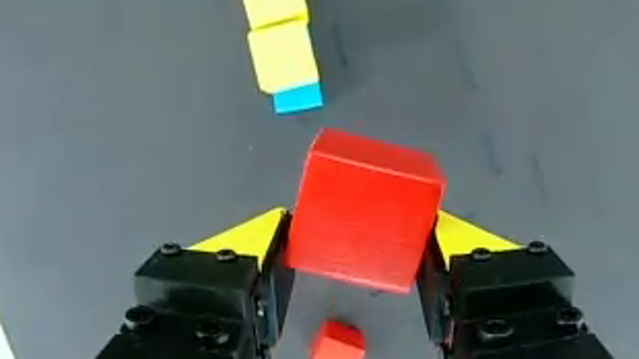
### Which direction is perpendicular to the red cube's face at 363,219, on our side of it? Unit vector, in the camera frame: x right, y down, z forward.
x=-0.12, y=0.18, z=-0.98

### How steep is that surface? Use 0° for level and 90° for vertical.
6 degrees

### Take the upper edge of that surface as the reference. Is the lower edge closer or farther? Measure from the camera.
farther

